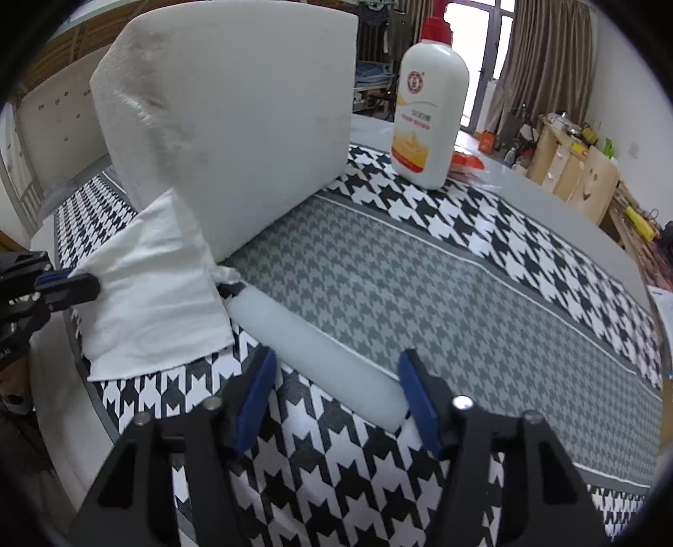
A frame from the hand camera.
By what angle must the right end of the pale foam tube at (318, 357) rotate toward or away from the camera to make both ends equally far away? turn it 18° away from the camera
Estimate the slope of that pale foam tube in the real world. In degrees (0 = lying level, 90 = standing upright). 1°
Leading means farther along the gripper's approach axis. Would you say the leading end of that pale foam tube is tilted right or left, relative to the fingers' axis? left
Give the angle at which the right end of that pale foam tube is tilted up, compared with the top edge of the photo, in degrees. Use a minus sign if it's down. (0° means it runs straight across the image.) -35
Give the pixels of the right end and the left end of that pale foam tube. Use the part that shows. (407, 415) and (234, 292)
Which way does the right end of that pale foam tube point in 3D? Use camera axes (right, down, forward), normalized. (0.80, 0.46, -0.38)
